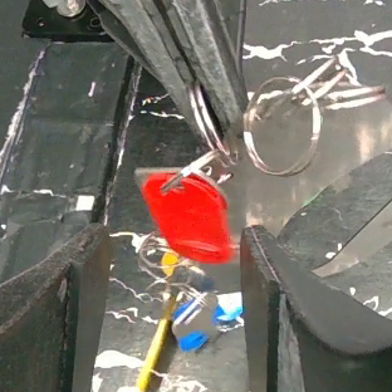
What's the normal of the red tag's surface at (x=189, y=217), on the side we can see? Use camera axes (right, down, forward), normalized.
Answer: [-0.32, 0.64, -0.70]
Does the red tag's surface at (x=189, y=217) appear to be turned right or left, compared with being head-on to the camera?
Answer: left
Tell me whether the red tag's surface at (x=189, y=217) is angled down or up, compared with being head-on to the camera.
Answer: down
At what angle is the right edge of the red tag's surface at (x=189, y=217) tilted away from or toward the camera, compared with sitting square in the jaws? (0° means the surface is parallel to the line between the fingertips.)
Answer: toward the camera by 19 degrees
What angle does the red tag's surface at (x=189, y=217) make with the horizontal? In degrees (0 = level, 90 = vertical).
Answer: 63 degrees
